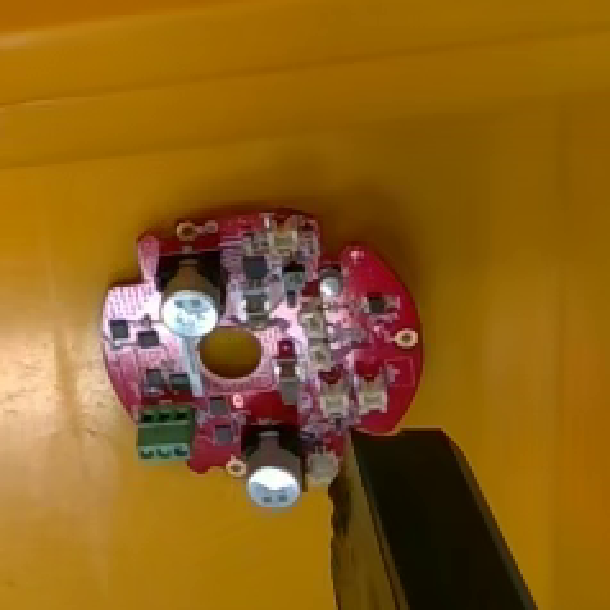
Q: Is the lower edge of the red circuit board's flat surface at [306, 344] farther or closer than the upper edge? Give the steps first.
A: Normal (right, down, forward): x=0.03, y=0.59, z=-0.81
Result: farther
